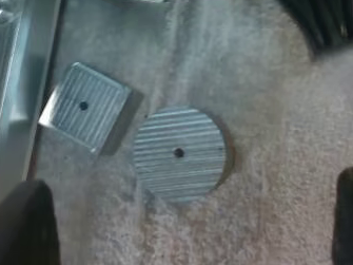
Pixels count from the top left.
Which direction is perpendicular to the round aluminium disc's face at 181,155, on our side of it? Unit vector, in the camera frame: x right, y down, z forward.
(-0.24, 0.02, -0.97)
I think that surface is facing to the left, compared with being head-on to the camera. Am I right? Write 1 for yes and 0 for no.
1
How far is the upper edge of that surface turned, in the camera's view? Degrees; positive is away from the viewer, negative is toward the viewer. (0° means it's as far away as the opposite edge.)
-3
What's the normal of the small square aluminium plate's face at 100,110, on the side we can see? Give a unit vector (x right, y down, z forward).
(-0.25, 0.02, -0.97)
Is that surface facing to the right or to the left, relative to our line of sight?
Left.
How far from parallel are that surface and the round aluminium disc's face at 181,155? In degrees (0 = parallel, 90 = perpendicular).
1°.
